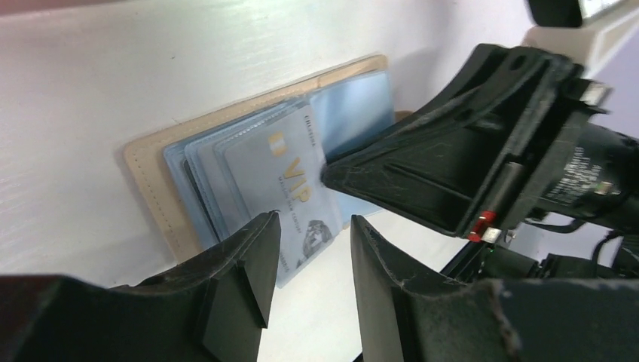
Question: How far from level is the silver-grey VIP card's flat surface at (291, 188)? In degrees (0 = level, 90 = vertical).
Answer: 1 degree

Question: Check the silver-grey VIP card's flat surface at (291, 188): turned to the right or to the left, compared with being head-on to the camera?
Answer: Right

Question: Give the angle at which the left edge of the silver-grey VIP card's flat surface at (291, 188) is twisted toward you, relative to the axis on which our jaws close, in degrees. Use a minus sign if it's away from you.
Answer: 42

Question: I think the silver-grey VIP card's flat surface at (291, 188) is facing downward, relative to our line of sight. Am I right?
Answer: Yes

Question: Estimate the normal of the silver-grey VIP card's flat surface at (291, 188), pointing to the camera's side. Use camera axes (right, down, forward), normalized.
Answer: [0.65, 0.24, -0.72]

